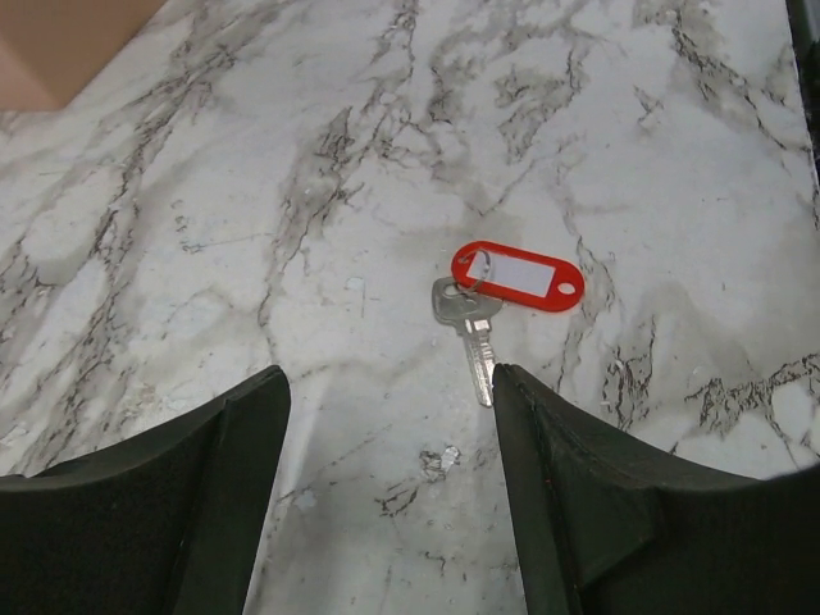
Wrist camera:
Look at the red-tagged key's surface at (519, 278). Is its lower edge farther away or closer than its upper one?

closer

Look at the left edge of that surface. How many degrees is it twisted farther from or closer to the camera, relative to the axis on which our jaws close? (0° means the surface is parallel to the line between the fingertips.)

10° farther

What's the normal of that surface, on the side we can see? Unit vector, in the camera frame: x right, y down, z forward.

x=-0.18, y=-0.52, z=-0.83

